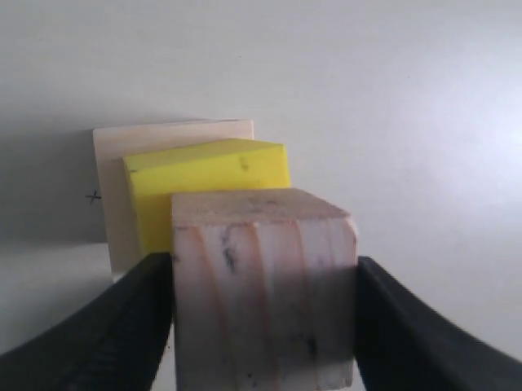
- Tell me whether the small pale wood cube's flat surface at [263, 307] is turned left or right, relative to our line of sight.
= right
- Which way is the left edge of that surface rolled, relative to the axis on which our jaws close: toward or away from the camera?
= toward
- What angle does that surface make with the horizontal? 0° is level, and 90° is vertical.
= 12 degrees
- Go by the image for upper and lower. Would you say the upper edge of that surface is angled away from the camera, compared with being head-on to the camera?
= no
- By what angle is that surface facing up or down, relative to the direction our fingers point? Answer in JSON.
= {"direction": "up", "degrees": 16}
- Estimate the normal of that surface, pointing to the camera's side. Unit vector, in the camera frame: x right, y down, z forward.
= (0.19, 0.12, -0.97)
